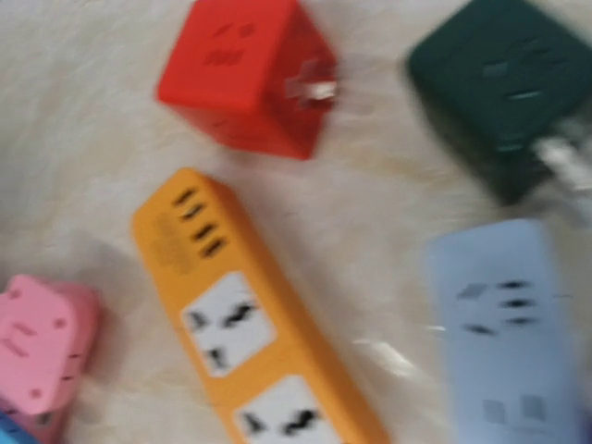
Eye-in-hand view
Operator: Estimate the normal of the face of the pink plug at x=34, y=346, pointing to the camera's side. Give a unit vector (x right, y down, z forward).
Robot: (-0.21, -0.22, -0.95)
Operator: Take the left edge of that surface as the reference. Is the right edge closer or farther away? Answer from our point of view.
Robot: Closer
